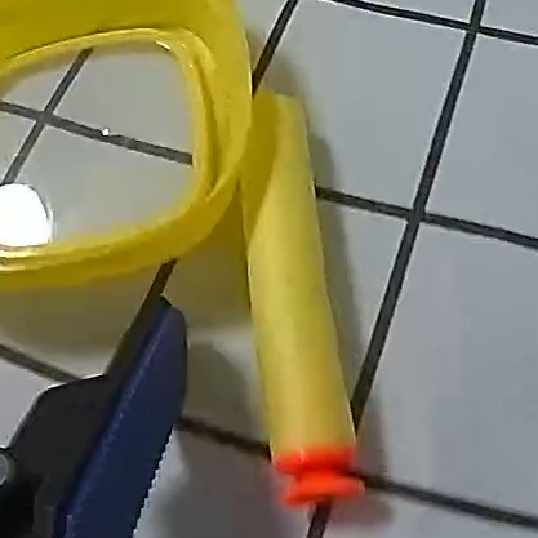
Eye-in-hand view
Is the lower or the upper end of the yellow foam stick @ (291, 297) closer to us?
the lower end
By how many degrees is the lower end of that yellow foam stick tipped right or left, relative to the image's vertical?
6° right
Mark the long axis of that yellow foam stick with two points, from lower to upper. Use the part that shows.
(316, 502) and (270, 91)
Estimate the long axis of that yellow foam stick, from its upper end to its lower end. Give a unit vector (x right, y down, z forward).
x=0.08, y=0.91, z=-0.40
